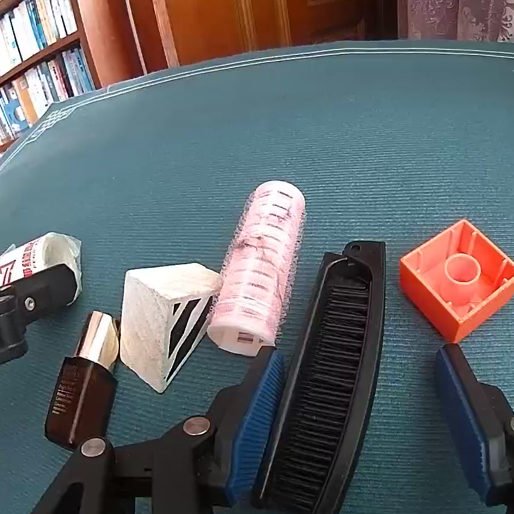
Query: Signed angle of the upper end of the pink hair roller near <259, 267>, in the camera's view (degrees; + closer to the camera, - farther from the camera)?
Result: -34
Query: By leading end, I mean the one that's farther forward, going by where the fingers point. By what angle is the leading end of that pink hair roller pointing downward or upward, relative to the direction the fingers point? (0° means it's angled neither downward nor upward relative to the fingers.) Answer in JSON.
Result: {"direction": "up", "degrees": 40}
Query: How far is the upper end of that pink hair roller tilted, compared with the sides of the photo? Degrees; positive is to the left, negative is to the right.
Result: -13
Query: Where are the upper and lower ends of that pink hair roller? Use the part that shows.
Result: <282, 180> and <241, 356>
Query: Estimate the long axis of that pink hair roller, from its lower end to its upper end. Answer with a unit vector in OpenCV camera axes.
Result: (0.20, -0.81, 0.55)
